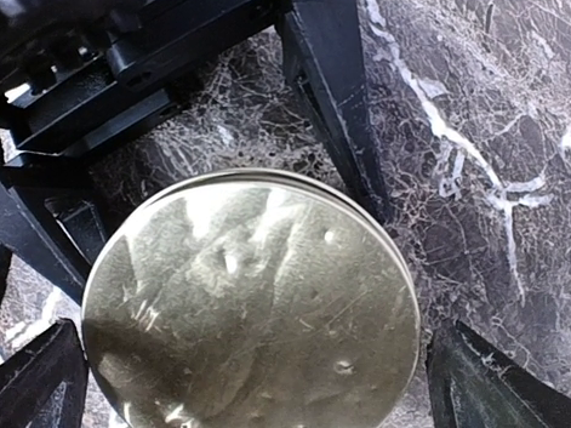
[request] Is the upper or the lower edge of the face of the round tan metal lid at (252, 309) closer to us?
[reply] upper
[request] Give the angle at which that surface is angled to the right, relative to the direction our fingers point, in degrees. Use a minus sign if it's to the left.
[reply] -3
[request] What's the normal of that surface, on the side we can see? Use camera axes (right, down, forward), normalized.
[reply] [0.02, 0.19, -0.98]
